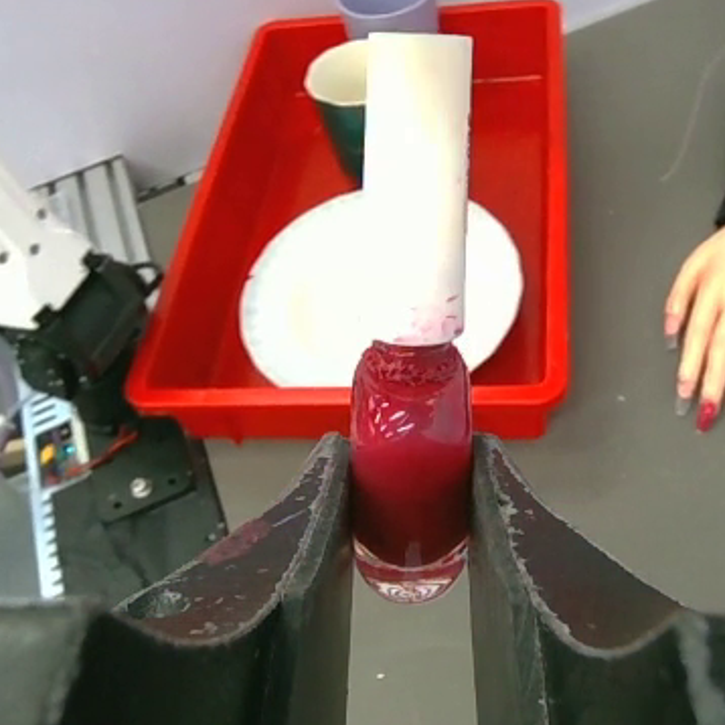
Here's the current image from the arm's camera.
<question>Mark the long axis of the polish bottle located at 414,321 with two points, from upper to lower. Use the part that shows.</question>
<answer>419,34 and 410,602</answer>
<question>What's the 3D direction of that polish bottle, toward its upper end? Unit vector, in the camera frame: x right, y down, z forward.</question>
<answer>(0.00, -0.97, -0.25)</answer>
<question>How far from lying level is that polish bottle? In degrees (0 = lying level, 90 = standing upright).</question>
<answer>48°.</answer>
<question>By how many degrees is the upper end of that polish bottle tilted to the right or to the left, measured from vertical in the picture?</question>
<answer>Right by 1°.</answer>
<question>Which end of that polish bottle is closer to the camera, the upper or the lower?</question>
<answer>Upper.</answer>
